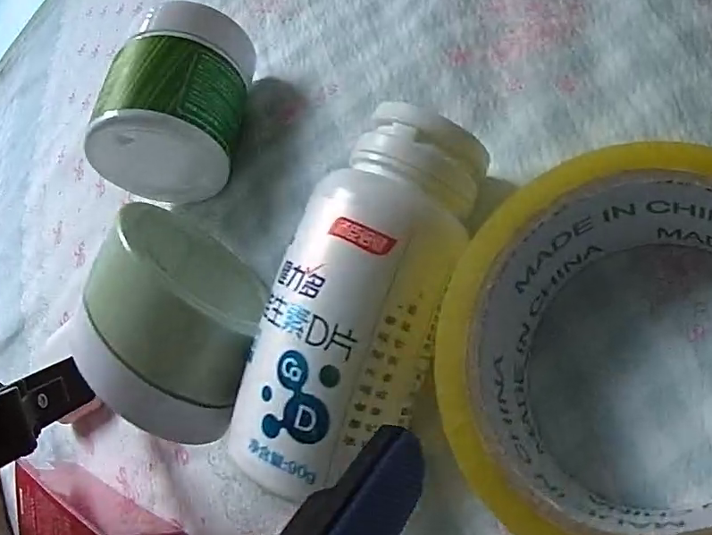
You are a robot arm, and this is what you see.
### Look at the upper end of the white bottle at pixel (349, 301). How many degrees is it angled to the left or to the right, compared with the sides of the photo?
to the right by 23 degrees

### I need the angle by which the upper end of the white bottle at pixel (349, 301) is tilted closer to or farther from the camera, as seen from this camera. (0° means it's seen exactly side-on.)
farther from the camera by 3 degrees

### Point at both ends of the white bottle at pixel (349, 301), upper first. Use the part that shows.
(443, 117) and (280, 495)

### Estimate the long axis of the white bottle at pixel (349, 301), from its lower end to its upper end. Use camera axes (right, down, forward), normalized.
[0.43, -0.90, 0.10]

